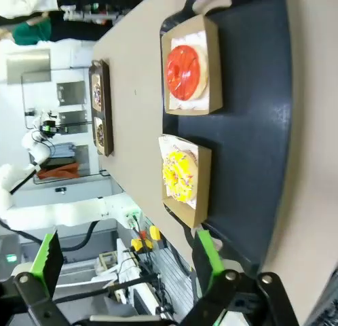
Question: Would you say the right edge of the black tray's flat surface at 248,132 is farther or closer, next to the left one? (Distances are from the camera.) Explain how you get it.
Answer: Normal (right, down, forward): x=-0.88, y=0.12, z=-0.47
Result: closer

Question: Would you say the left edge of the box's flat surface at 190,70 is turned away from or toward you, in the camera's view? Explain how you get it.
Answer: Normal (right, down, forward): x=-0.85, y=0.13, z=-0.52
Result: away from me

